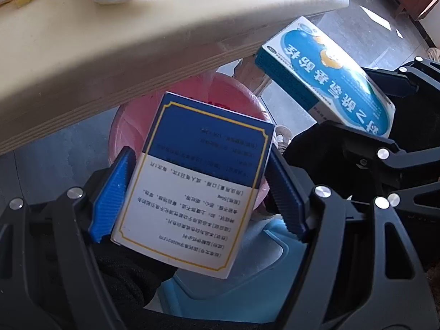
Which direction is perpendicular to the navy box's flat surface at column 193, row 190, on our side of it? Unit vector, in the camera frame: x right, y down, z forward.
(0.06, -0.06, -1.00)
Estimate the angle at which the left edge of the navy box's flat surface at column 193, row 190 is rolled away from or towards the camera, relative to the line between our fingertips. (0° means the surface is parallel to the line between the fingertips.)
2° away from the camera
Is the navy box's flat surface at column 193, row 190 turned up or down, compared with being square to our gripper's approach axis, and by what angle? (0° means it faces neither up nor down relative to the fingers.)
37° up
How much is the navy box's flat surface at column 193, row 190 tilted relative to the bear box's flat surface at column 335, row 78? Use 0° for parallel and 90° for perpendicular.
9°
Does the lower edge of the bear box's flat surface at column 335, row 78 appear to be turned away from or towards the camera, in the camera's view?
towards the camera
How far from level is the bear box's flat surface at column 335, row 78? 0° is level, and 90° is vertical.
6°
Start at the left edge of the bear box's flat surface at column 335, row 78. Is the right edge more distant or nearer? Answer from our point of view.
more distant
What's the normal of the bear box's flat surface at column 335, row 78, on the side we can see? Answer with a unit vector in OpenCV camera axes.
(0.14, -0.19, -0.97)
